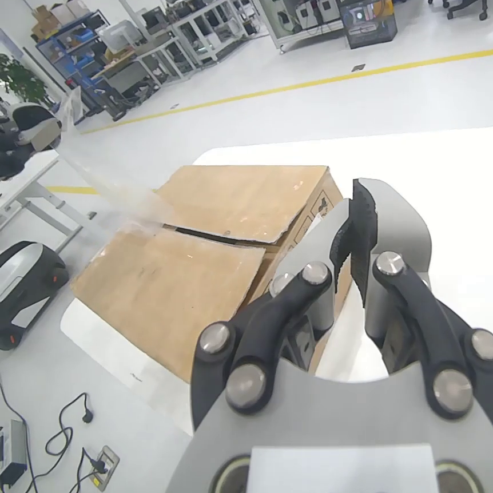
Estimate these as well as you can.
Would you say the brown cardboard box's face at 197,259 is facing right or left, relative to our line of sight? left
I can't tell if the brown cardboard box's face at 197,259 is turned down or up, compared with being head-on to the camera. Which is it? up
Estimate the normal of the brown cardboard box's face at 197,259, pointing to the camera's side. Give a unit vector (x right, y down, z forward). x=-0.58, y=-0.54, z=-0.61
